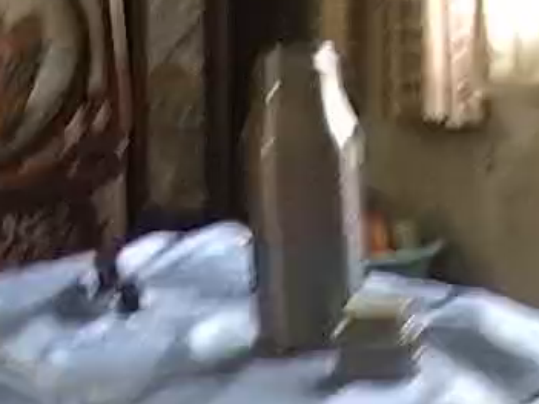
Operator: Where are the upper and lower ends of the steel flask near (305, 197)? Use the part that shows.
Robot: (301, 42) and (308, 354)
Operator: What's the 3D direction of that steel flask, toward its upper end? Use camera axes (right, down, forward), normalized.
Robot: [-0.03, -1.00, 0.02]
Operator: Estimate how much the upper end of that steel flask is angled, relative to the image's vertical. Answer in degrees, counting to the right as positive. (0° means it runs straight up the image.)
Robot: -1
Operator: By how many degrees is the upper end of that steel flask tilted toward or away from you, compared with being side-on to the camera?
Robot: away by 2°
